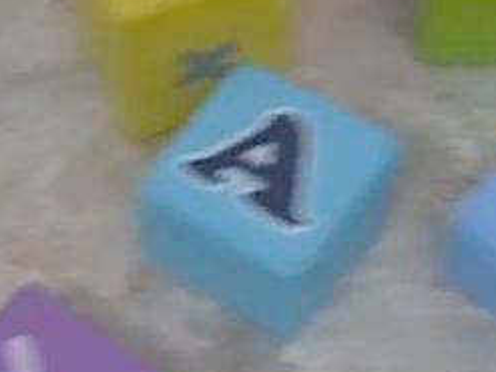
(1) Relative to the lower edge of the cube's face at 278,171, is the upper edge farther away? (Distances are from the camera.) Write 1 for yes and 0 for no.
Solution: 1
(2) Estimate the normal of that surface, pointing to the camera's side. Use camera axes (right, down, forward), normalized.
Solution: [0.01, -0.59, -0.81]
